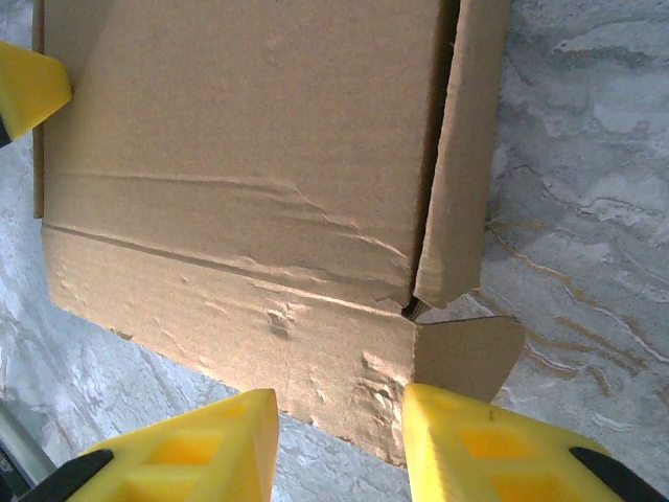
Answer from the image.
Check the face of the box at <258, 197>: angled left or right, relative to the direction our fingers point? left
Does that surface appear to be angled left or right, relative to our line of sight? left
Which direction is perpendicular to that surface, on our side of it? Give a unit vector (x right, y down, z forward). [-0.56, 0.05, -0.83]
